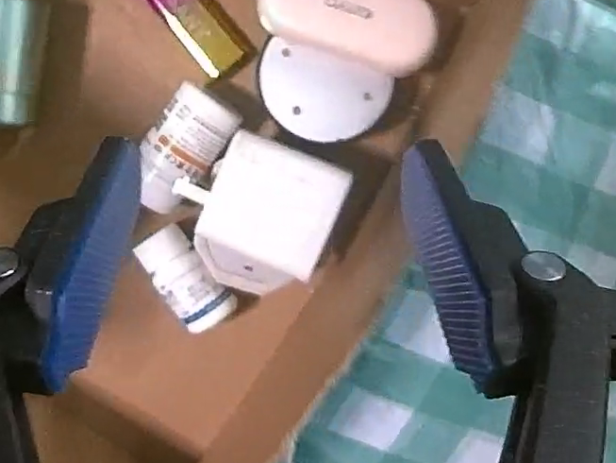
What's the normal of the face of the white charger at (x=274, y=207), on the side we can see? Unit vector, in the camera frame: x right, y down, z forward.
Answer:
x=-0.06, y=0.18, z=-0.98
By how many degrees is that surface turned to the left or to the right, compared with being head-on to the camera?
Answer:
To the left by 7°.
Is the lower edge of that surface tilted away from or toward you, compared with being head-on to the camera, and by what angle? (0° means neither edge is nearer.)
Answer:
Away from me by 8°.
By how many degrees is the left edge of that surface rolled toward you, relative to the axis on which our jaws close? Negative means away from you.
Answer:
-8
